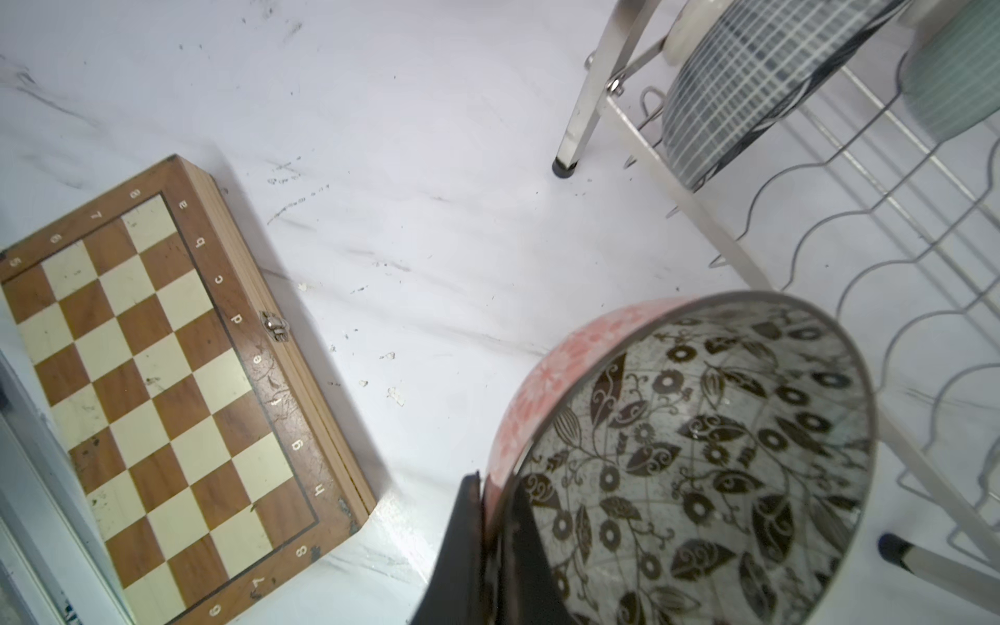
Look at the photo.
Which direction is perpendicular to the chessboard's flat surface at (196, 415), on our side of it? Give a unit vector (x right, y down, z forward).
[0.04, -0.11, -0.99]
